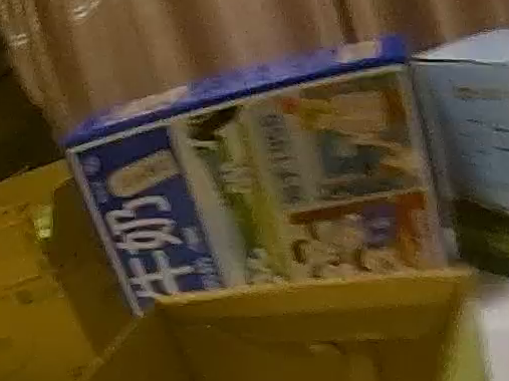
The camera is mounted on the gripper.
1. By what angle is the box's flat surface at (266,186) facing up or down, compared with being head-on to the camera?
down by 21 degrees
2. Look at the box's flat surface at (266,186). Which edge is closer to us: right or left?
right
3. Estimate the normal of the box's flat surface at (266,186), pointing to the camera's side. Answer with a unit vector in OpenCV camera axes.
[-0.16, 0.36, -0.92]
